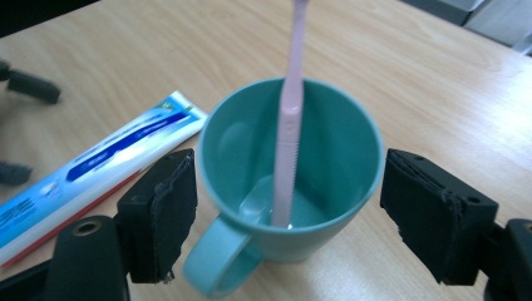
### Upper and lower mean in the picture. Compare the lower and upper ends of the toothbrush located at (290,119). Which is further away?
the lower end

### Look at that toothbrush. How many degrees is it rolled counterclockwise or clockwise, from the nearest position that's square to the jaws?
clockwise by 4 degrees

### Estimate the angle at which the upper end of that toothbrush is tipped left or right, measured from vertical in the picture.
right by 6 degrees

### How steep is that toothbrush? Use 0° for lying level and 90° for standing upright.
47 degrees

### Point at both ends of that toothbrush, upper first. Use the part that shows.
(302,0) and (278,227)

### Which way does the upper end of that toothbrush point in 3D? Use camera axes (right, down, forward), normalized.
(0.08, -0.96, -0.25)

